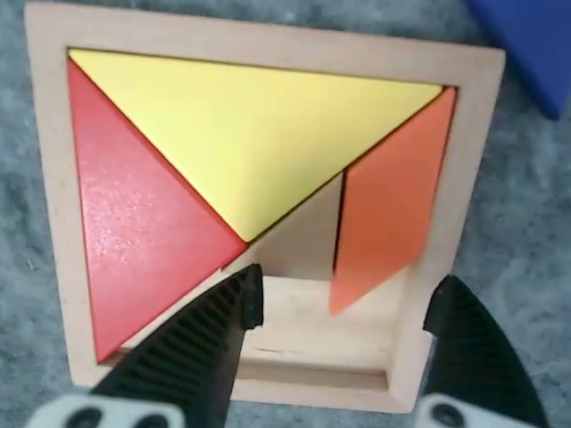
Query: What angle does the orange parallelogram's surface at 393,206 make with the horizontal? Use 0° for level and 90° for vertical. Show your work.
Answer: Normal (right, down, forward): (-0.02, 0.36, -0.93)
Up: (-0.02, 0.35, -0.93)
Result: 0 degrees
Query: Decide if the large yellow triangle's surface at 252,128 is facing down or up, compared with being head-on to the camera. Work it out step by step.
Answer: Normal (right, down, forward): (-0.02, 0.36, -0.93)
Result: down
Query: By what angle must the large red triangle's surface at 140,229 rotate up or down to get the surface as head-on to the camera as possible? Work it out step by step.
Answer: Normal (right, down, forward): (-0.03, 0.35, -0.93)
Result: turn it up by 24 degrees
